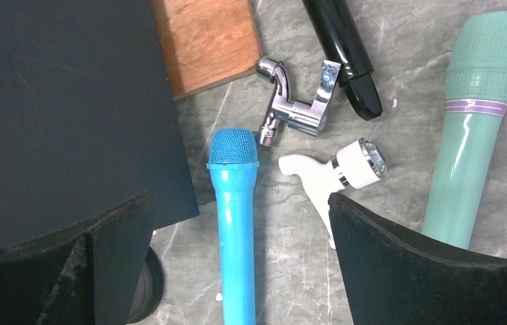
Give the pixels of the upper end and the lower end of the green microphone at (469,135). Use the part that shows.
(502,11) and (441,241)
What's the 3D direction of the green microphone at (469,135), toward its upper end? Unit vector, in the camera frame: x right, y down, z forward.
(0.12, -0.97, -0.20)
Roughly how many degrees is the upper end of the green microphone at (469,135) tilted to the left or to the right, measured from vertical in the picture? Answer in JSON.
{"direction": "right", "degrees": 15}
